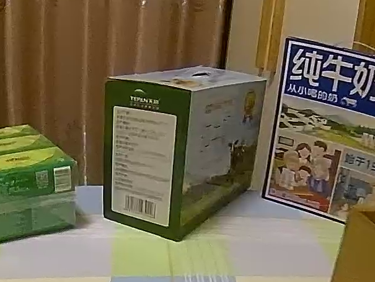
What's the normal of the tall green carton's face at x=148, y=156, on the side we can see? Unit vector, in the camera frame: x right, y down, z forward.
[-0.46, 0.18, -0.87]
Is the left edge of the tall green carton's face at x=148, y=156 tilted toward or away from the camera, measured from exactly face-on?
away from the camera
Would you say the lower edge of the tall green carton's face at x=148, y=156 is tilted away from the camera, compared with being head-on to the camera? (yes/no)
yes
